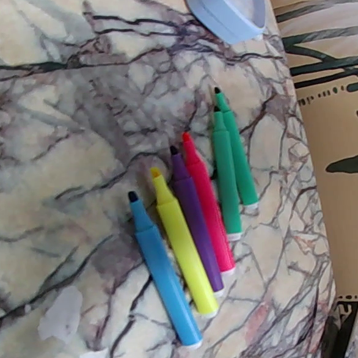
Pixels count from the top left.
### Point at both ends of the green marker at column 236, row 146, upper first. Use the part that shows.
column 220, row 86 and column 252, row 207

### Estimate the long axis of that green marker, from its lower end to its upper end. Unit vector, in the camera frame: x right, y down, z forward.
(-0.28, -0.96, -0.06)

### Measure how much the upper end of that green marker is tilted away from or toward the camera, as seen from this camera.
1 degree toward.

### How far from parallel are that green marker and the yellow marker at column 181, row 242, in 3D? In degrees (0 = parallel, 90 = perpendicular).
6 degrees.

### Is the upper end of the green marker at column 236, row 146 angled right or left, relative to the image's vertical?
Left.

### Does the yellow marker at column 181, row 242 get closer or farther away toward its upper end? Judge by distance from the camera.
Closer.

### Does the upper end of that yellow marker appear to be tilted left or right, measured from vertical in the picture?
Left.

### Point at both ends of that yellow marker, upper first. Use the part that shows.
column 153, row 167 and column 211, row 317

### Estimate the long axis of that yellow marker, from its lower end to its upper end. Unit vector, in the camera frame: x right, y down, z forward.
(-0.34, -0.93, -0.14)

